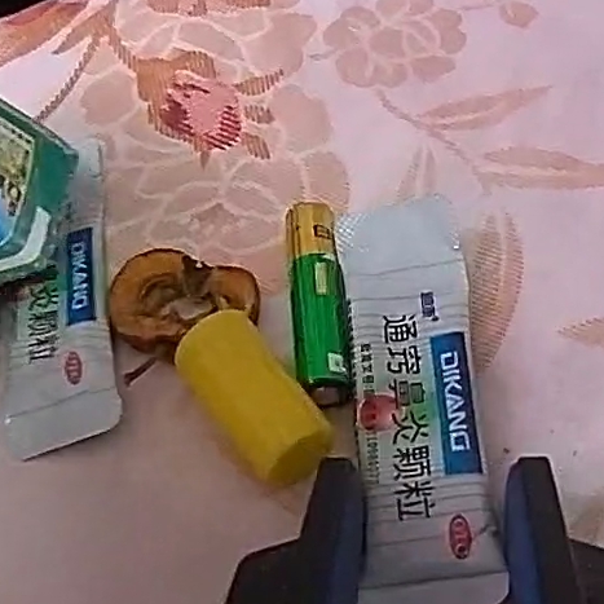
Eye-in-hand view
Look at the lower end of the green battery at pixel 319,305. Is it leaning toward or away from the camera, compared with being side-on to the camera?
toward the camera

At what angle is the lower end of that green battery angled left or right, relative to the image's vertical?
right by 6 degrees

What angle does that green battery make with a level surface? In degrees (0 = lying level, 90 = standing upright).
4 degrees

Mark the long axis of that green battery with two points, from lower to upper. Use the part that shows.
330,410 and 308,201

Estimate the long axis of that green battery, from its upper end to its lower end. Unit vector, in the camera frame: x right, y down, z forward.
[0.07, 0.82, -0.57]

